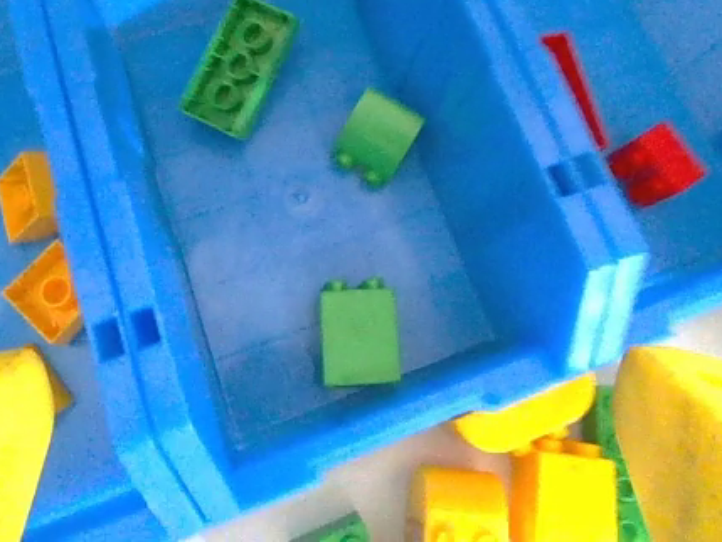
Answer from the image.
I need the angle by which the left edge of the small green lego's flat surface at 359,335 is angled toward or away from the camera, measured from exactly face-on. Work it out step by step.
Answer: Normal (right, down, forward): (0.12, -0.12, -0.99)
Result: 7 degrees toward.
